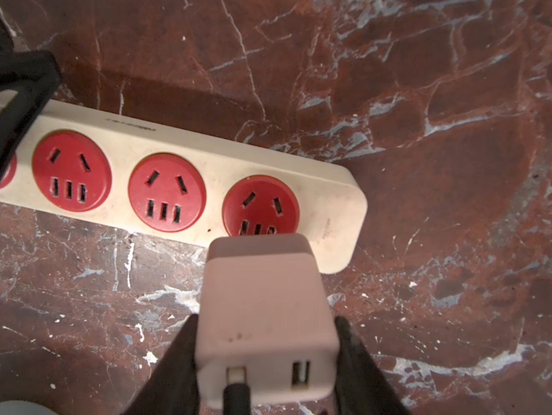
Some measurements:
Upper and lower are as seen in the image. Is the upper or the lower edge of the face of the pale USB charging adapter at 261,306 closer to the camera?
lower
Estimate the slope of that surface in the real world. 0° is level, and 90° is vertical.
80 degrees
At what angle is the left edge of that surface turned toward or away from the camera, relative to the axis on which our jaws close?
1 degree away
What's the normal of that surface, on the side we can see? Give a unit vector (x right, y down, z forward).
x=0.01, y=-0.82, z=-0.57
